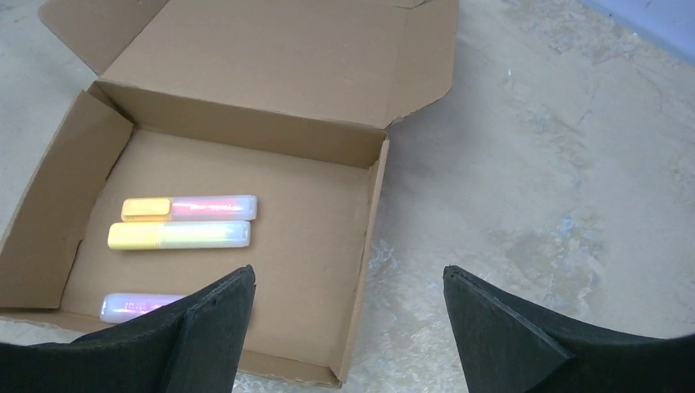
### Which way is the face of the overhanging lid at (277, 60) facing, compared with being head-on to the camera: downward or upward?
Up

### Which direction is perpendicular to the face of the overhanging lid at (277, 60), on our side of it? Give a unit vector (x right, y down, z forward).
[0.03, -0.52, -0.85]

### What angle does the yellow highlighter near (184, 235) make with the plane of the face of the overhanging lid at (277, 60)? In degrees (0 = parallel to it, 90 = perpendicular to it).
0 degrees

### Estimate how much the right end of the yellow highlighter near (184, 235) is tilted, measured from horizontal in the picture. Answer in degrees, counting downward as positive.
-1

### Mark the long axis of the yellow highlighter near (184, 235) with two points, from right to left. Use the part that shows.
(249, 234) and (108, 237)

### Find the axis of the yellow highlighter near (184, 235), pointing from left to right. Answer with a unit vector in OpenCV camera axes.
[1.00, -0.02, 0.05]

